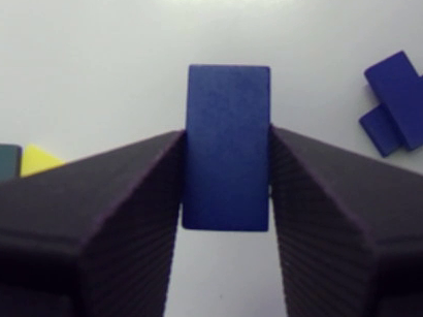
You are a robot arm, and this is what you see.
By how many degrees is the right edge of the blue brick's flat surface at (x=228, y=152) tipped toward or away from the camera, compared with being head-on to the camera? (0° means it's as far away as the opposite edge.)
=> 0 degrees
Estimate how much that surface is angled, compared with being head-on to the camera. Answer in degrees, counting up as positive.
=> 7
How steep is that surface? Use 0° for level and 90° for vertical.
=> 4 degrees
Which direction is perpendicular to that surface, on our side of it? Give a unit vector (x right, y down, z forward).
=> (-0.04, -0.12, -0.99)
